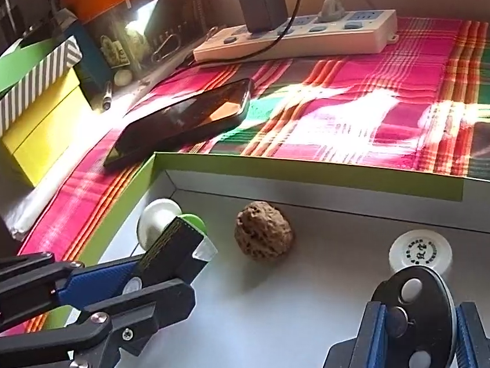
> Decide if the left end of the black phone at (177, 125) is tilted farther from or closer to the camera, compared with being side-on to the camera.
farther from the camera
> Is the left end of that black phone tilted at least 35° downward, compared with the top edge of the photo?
no
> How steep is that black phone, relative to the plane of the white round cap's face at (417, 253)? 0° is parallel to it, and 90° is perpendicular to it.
2°
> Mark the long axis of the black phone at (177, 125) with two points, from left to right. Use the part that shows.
(100, 160) and (257, 96)
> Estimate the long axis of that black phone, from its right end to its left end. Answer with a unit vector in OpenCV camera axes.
x=-0.92, y=0.26, z=0.29
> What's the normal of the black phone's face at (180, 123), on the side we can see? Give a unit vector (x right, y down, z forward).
x=-0.39, y=-0.71, z=-0.59
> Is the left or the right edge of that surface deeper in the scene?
the left edge
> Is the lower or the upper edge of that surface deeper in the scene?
the upper edge
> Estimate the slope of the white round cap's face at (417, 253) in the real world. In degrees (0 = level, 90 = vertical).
3°
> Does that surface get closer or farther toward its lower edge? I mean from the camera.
closer
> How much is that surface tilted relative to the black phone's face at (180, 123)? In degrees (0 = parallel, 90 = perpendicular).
2°
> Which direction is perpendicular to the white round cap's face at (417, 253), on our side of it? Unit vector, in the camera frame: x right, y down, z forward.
x=-0.42, y=-0.71, z=-0.57
